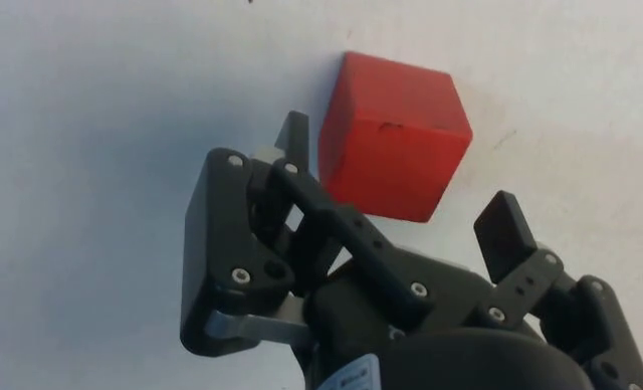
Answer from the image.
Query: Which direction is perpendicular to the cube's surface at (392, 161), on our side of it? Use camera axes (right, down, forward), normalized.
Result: [0.02, 0.67, -0.74]
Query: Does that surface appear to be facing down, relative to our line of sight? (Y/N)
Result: Y
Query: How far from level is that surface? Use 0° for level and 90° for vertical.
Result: 3 degrees
